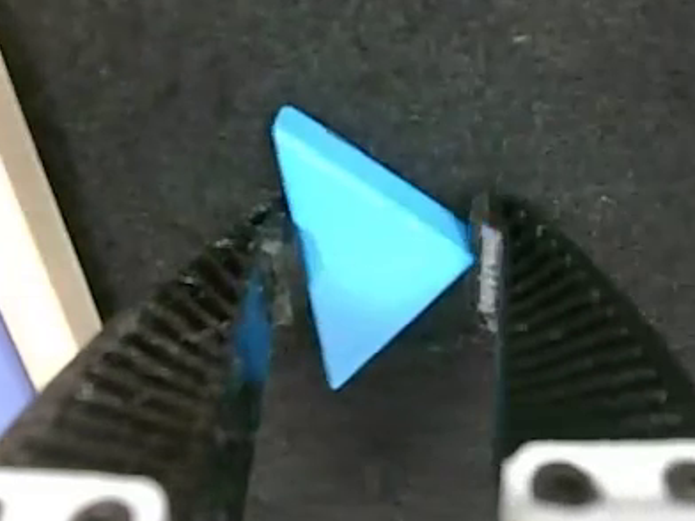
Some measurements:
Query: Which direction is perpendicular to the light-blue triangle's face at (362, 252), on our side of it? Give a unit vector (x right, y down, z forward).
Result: x=-0.05, y=0.63, z=-0.78
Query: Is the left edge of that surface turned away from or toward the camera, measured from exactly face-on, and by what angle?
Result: Away from the camera by 3°
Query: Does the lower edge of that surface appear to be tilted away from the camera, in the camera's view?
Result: Yes
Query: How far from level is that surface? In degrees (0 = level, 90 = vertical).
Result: 3°
